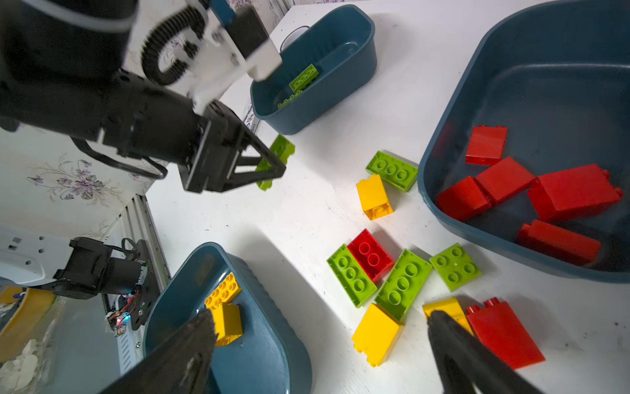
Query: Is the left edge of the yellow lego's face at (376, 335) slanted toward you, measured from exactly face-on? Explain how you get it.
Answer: Normal (right, down, forward): (-0.48, -0.42, -0.77)
Result: nope
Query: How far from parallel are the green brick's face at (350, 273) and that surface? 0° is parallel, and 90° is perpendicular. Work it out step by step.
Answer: Normal (right, down, forward): (-0.52, -0.39, -0.76)
Other normal: (-0.48, -0.42, -0.77)
Result: 3°
